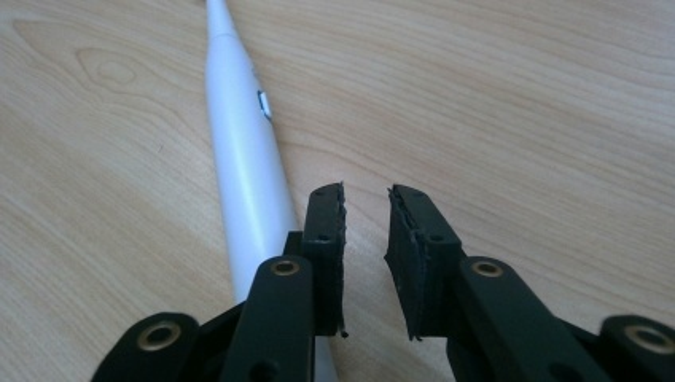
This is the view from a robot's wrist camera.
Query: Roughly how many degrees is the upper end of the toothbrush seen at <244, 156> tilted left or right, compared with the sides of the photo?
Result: Left by 10 degrees.
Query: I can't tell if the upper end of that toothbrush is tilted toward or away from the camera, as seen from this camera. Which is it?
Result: Away from the camera.
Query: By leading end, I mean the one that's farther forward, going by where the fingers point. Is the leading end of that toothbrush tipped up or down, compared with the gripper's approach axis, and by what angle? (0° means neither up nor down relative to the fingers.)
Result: Up by 49 degrees.
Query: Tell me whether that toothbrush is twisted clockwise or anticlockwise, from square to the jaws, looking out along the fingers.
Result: Anticlockwise.
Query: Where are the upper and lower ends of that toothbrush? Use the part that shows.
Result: <218, 0> and <268, 295>
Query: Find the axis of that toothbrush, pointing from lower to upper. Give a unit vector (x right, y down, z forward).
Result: x=-0.25, y=-0.89, z=0.38
